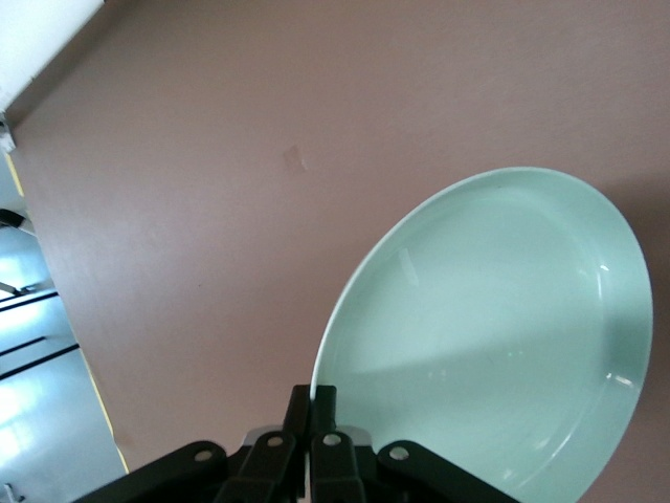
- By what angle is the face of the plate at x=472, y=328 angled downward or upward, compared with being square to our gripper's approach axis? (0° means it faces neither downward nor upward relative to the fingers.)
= 4 degrees down
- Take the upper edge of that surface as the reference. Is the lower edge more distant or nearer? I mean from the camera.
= more distant
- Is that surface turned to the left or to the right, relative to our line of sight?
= right
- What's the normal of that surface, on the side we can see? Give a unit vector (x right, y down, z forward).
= (0.24, 0.14, -0.96)
